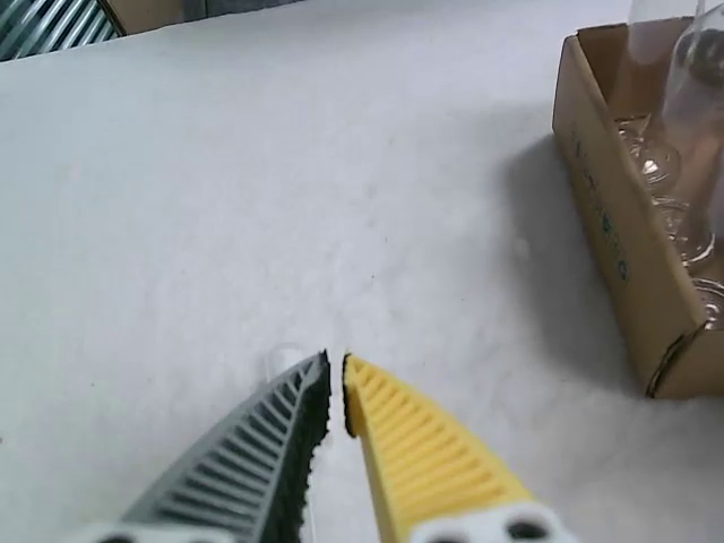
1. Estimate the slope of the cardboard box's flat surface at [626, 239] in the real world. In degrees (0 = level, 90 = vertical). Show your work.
Normal (right, down, forward): [-0.99, 0.09, 0.11]
Up: [-0.15, -0.60, -0.79]
Result: 90 deg.
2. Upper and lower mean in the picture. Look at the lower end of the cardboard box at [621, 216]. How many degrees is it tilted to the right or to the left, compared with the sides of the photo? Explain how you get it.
Ends: lower [683, 400]; upper [560, 39]
Result: Right by 19 deg.
